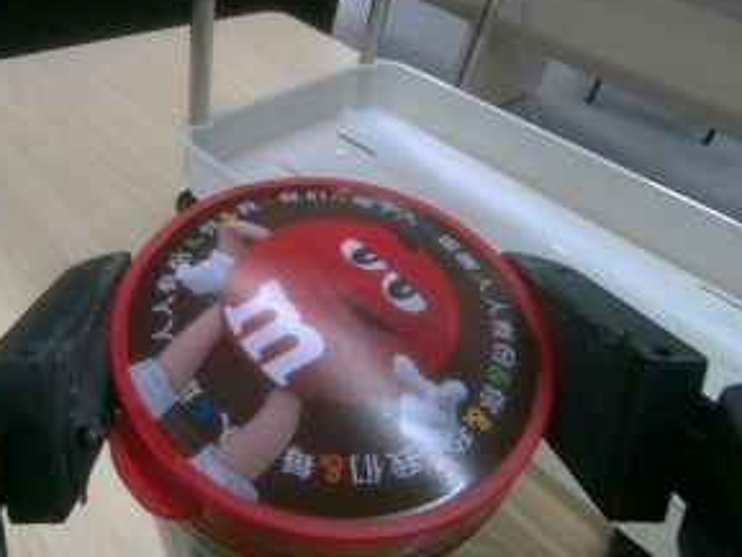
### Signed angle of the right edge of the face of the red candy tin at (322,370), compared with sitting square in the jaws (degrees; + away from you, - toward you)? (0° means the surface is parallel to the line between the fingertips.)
2

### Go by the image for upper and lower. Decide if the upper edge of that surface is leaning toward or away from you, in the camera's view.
away

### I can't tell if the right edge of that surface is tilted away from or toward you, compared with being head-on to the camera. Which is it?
away

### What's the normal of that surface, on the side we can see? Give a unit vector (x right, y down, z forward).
x=0.19, y=-0.62, z=-0.76

